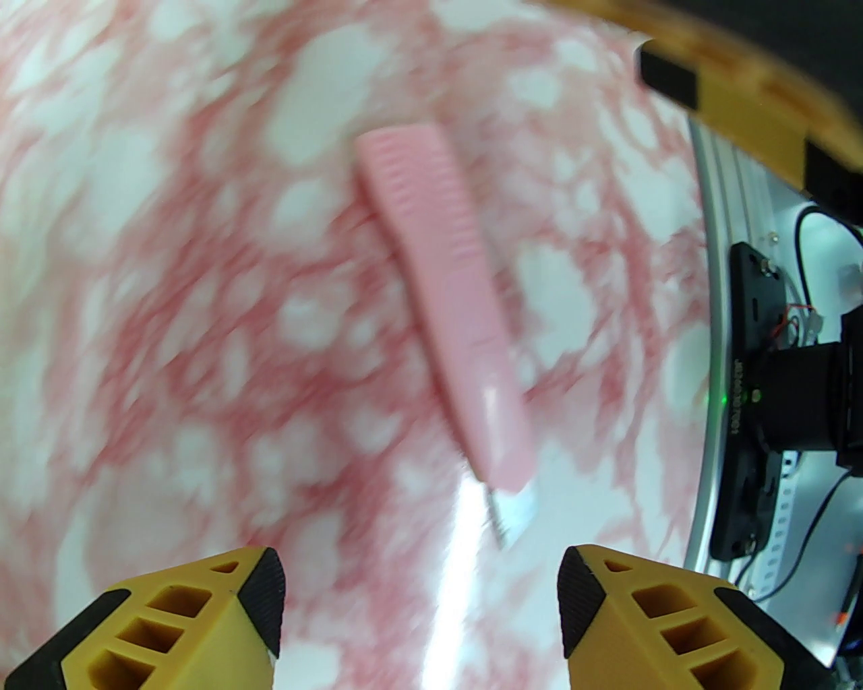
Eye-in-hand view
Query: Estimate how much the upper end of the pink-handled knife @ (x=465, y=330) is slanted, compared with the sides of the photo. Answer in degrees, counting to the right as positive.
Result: -18
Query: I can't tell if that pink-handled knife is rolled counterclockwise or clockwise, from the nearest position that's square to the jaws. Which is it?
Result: CCW
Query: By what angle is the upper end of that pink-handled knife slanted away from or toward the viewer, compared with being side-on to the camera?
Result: Toward by 2°
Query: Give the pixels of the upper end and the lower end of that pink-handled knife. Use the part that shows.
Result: (x=394, y=123) and (x=527, y=540)
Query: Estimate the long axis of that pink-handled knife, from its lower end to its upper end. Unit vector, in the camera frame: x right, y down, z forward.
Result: (-0.31, -0.95, -0.03)
